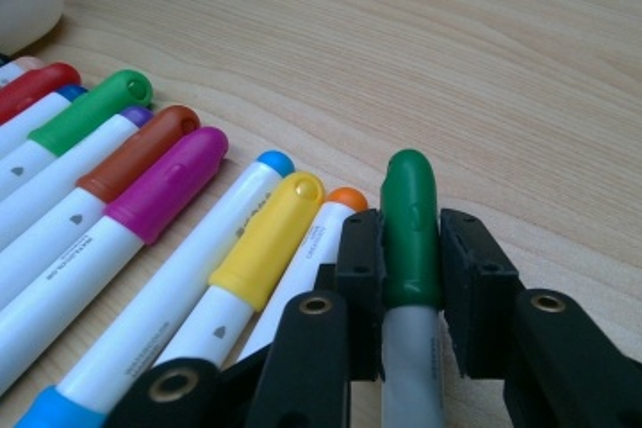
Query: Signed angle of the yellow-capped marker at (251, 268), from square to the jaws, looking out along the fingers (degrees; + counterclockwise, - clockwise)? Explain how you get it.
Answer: Ends: upper (312, 174); lower (181, 378)
Axis, lower to upper (right, down, forward): x=0.47, y=-0.80, z=0.37
Fingers: x=0.13, y=-0.31, z=0.94
Result: -33
